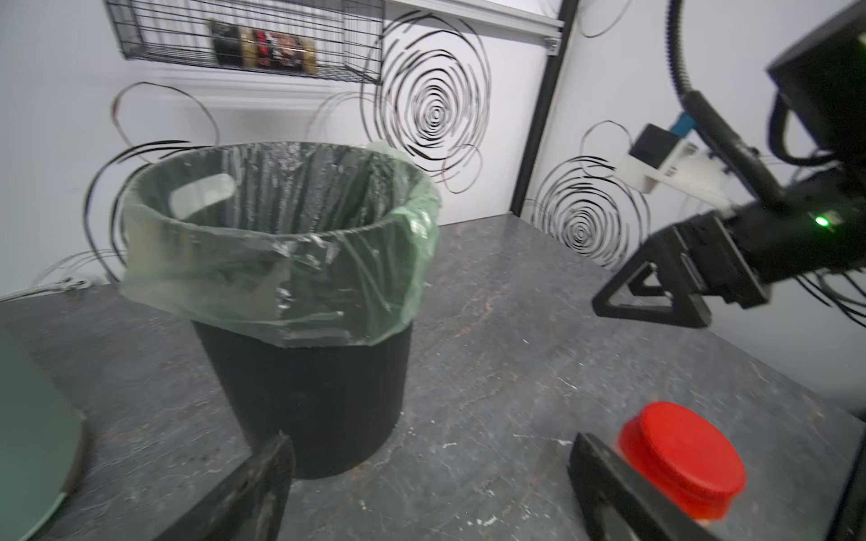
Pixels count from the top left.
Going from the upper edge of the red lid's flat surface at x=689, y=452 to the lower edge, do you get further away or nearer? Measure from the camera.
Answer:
Nearer.
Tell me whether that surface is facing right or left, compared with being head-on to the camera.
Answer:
Right.
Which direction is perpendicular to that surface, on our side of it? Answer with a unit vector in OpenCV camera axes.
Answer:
x=0.09, y=-0.80, z=-0.59
